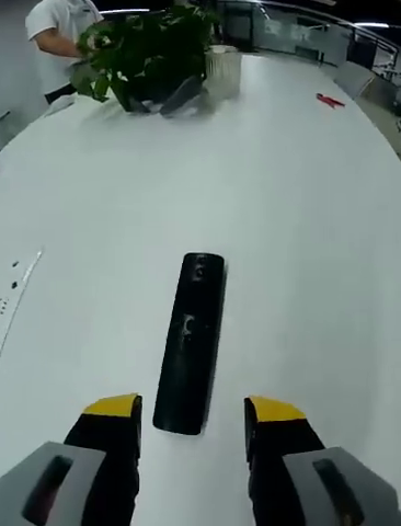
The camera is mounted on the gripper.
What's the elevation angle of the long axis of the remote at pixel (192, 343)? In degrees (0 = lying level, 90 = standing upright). 1°
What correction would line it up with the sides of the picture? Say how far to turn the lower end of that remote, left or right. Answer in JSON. {"turn": "right", "degrees": 10}
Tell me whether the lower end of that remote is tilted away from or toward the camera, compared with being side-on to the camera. toward
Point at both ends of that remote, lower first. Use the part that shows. (175, 433) and (207, 253)
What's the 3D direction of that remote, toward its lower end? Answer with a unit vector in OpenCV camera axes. [-0.16, 0.87, -0.48]
